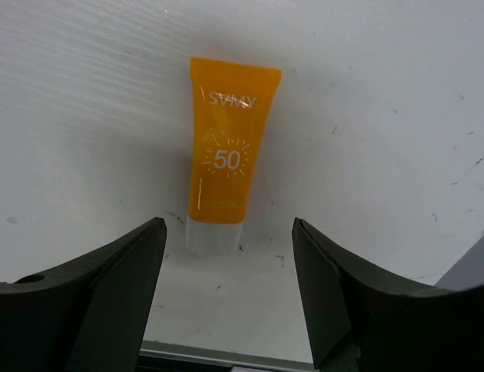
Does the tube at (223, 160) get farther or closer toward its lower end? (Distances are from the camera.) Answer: Farther.
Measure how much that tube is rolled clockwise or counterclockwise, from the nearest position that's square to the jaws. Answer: Clockwise by 9 deg.
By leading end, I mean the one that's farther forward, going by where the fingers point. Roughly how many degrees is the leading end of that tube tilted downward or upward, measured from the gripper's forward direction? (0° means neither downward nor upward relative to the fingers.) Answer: Upward by 68 deg.
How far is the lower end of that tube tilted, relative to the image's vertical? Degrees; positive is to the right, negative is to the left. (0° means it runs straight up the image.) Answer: -8
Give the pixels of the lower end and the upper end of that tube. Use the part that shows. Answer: (210, 254) and (236, 62)
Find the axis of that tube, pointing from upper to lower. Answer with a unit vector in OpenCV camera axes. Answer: [-0.15, 0.88, 0.46]
